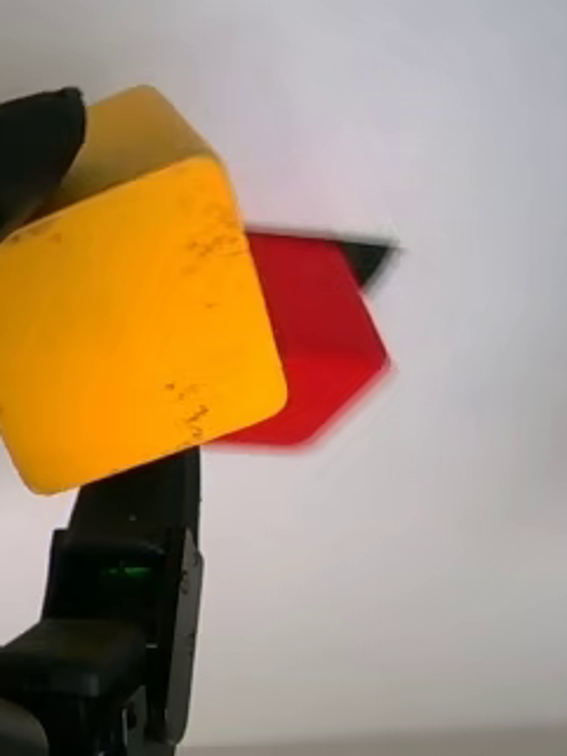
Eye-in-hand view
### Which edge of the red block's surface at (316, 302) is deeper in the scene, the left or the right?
right

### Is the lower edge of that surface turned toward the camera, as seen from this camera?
yes

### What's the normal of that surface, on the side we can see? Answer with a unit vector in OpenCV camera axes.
x=0.47, y=-0.62, z=-0.63

